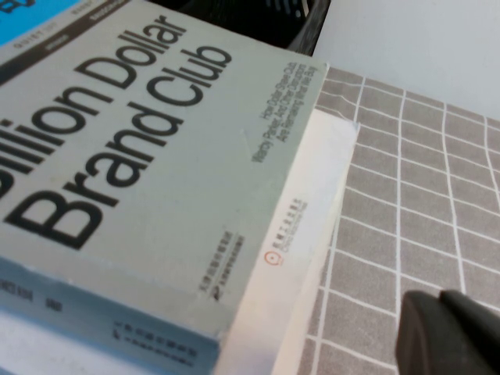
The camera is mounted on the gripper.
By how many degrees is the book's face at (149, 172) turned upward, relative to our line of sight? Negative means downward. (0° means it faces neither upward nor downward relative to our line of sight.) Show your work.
Normal (right, down, forward): x=0.21, y=-0.73, z=-0.65
Result: 49

